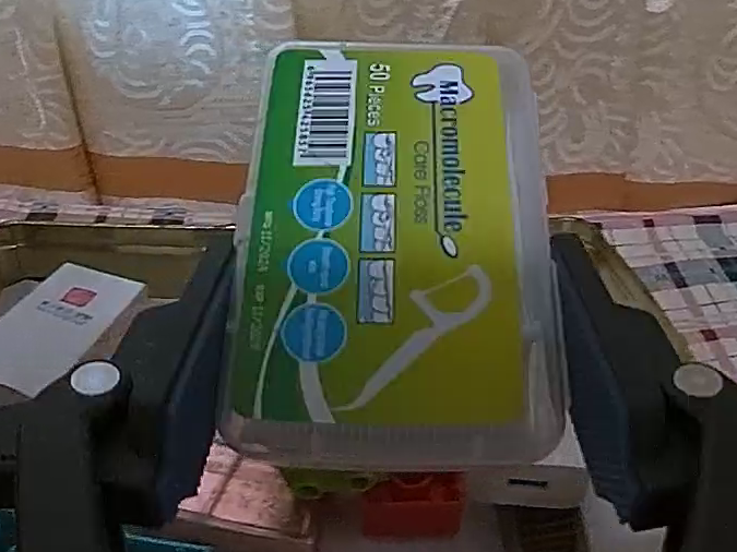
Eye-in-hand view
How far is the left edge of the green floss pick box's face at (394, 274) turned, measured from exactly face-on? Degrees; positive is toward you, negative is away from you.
-1
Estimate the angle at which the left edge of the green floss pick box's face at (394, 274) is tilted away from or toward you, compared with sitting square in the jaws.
Away from me by 1 deg.
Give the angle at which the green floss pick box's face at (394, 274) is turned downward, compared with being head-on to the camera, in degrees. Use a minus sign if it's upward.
-22
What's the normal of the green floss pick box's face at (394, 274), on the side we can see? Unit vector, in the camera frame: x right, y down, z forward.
(-0.05, -0.37, -0.93)
